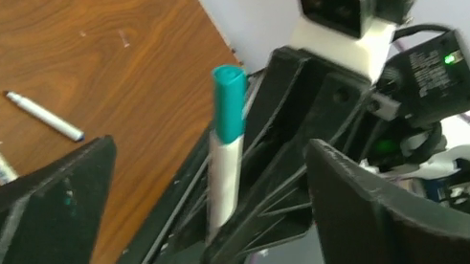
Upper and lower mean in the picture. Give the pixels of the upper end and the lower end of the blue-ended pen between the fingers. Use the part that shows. 230,65 and 220,237
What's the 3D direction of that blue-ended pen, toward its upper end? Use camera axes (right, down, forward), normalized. (0.06, -0.74, -0.67)
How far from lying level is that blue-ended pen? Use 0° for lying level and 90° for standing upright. 39 degrees
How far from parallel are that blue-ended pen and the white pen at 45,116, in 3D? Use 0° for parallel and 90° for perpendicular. 42 degrees
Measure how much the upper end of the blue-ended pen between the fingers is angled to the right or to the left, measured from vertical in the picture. 3 degrees right
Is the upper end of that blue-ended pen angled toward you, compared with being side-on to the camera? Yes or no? yes
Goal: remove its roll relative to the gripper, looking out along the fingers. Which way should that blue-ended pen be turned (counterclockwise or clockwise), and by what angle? turn it 2 degrees CCW
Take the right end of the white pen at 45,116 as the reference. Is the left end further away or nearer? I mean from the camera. nearer
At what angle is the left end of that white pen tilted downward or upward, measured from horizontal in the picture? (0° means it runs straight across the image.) 31 degrees up
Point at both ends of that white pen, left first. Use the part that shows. 4,91 and 83,139
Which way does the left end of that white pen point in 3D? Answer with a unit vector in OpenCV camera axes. (-0.62, -0.50, -0.60)
